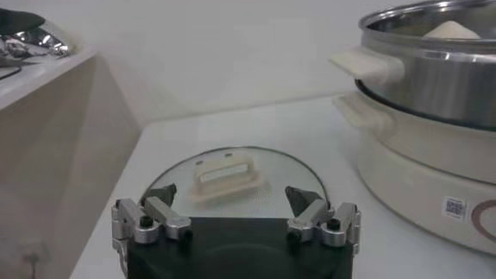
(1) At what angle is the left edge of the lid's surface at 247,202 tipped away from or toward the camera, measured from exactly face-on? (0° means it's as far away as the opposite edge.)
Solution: Away by 7 deg.
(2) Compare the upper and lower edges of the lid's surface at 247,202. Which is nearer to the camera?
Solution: Lower.
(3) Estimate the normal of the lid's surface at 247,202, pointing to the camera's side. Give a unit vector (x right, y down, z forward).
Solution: (-0.09, -0.83, -0.54)
